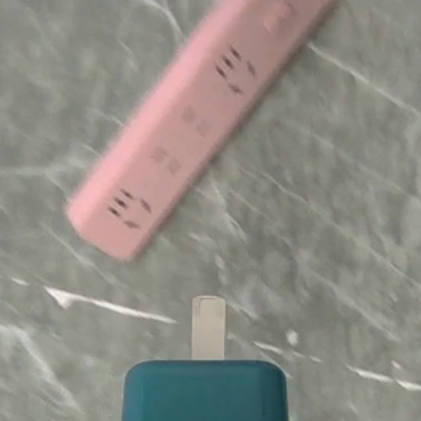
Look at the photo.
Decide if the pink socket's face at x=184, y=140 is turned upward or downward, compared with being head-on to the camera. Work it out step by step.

Normal (right, down, forward): (0.47, 0.41, -0.78)
Result: Down.

